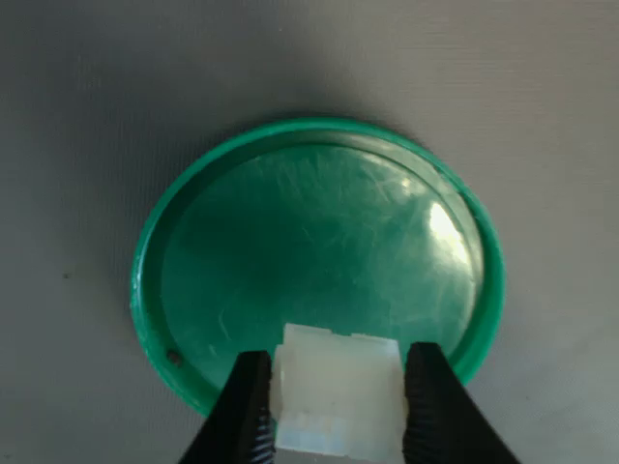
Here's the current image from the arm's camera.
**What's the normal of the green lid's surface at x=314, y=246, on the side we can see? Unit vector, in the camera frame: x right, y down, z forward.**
(0.04, 0.38, -0.93)

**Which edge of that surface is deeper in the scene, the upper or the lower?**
The lower edge.

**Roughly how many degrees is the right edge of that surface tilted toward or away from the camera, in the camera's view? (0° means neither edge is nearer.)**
Away from the camera by 3°.

